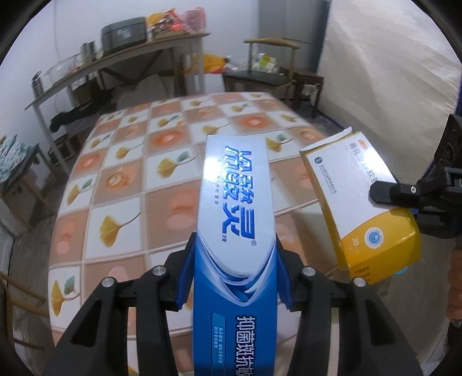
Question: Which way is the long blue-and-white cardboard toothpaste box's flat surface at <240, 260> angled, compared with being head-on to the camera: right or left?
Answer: right

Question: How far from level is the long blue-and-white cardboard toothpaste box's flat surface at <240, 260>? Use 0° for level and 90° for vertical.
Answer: 13°

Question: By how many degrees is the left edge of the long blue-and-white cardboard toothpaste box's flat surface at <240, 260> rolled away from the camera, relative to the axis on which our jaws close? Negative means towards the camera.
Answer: -7

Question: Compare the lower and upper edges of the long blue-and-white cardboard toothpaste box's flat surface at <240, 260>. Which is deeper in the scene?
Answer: the upper edge

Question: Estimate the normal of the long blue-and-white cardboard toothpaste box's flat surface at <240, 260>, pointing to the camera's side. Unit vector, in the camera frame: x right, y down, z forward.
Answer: [0.13, -0.54, -0.83]

